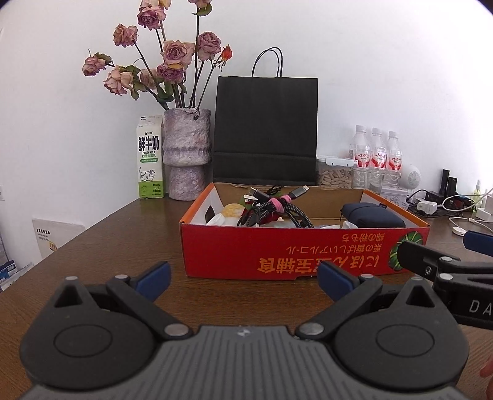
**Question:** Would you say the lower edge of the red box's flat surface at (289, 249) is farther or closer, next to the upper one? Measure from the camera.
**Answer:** Farther

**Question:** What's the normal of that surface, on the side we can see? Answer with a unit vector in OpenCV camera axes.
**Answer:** (-0.02, 0.32, -0.95)

